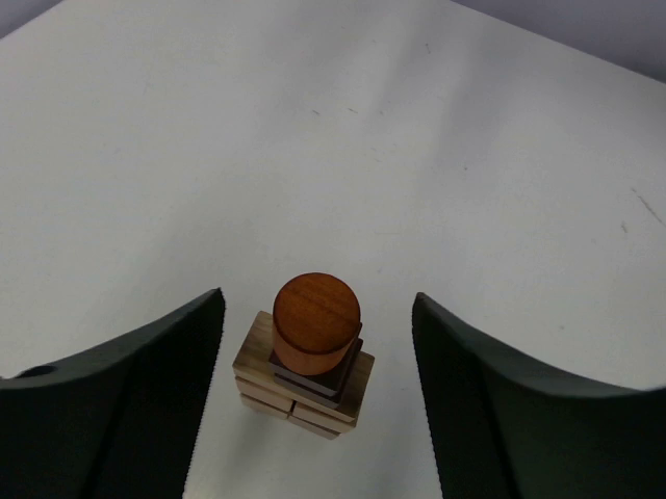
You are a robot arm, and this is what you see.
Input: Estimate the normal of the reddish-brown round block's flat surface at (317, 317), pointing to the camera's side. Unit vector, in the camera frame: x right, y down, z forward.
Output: [0.14, -0.38, -0.91]
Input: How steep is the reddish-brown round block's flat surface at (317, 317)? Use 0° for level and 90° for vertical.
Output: 7 deg
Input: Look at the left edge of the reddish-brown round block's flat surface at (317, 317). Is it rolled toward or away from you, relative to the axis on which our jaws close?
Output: toward
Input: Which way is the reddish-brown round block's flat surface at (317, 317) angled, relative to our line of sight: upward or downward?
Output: up
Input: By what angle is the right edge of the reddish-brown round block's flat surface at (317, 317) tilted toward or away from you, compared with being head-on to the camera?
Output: 6 deg away
